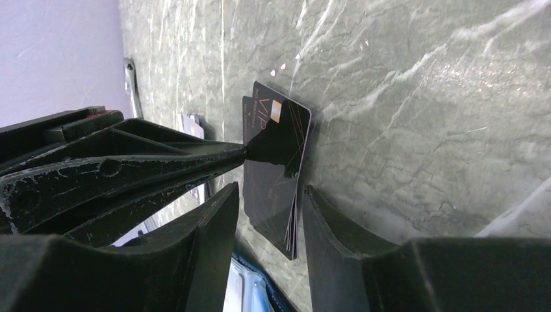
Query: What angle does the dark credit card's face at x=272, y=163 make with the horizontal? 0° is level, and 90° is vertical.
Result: 2°
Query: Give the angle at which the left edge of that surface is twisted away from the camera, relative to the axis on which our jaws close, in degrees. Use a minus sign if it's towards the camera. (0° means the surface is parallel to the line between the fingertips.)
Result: 54
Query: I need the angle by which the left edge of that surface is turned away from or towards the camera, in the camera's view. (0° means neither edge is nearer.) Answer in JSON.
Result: {"direction": "away", "degrees": 57}
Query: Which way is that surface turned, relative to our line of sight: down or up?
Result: Down
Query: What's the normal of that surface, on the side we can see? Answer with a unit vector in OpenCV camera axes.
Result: x=-0.82, y=0.18, z=-0.55
